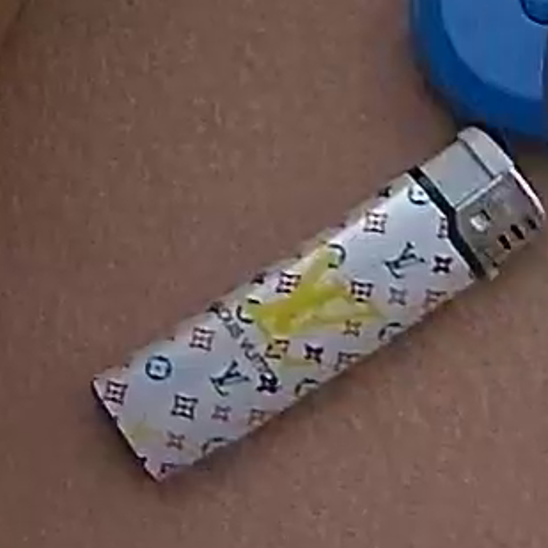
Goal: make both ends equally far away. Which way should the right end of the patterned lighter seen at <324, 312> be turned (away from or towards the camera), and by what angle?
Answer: turn it away from the camera by 1°
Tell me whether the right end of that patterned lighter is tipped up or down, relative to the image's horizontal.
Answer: up
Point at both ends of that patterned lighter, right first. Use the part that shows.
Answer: <518, 169> and <121, 441>
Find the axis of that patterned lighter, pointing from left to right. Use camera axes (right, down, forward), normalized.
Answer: x=0.82, y=-0.58, z=-0.02
